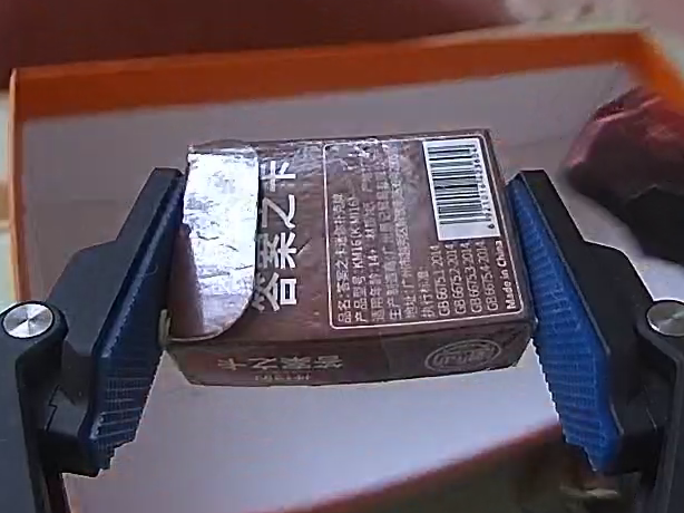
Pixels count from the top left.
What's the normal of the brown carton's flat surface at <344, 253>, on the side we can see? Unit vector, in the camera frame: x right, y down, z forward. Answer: x=-0.01, y=-0.48, z=-0.88
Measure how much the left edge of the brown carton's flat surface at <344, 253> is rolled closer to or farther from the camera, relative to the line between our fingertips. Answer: Farther by 1°.
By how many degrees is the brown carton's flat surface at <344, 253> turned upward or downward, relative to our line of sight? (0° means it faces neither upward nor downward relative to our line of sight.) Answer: Up by 29°.
